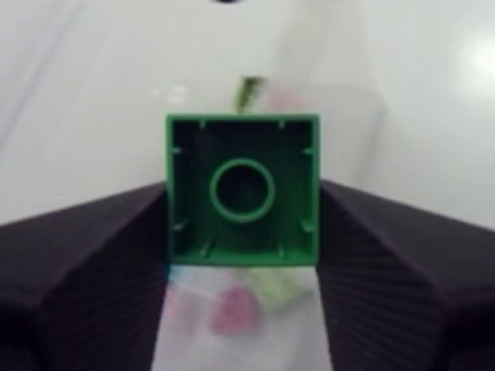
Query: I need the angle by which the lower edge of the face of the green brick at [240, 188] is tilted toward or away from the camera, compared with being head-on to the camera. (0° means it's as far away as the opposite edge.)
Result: 11 degrees away
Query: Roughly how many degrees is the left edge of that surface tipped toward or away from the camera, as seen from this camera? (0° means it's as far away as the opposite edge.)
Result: 3 degrees away
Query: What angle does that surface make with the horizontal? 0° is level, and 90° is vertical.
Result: 41 degrees
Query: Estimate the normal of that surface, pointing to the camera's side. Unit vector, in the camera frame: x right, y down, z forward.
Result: x=-0.03, y=0.18, z=-0.98
